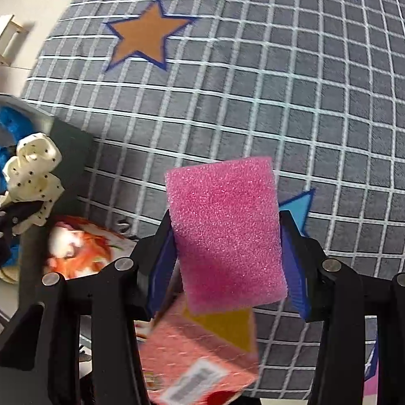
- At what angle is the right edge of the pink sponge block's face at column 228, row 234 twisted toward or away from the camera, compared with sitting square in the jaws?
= 2° away
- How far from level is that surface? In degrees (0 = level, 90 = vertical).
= 11°
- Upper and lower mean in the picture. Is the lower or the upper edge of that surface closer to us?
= Upper
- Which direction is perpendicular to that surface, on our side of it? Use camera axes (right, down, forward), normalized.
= (-0.06, 0.15, -0.99)
